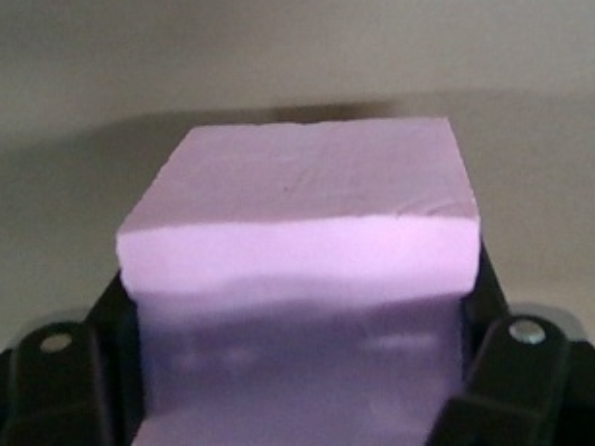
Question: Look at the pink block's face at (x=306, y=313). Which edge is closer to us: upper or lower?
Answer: The upper edge.

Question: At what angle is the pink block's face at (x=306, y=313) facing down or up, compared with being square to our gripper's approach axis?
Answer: Down by 1 degree.

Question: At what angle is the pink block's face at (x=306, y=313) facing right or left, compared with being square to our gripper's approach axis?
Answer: 0 degrees.

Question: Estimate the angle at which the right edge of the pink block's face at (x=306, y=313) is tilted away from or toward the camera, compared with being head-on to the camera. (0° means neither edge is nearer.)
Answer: Toward the camera by 4 degrees.

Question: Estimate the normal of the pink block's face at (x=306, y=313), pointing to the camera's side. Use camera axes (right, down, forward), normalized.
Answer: x=-0.08, y=0.43, z=-0.90

